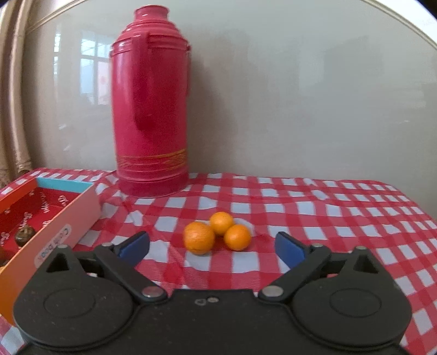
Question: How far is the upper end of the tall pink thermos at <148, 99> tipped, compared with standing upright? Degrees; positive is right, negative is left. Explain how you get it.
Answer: Ends: upper <150, 4>; lower <157, 196>
Axis, lower to upper (right, down, forward): (0.03, -0.90, -0.43)
Up: (0.03, -0.92, -0.40)
Result: -1

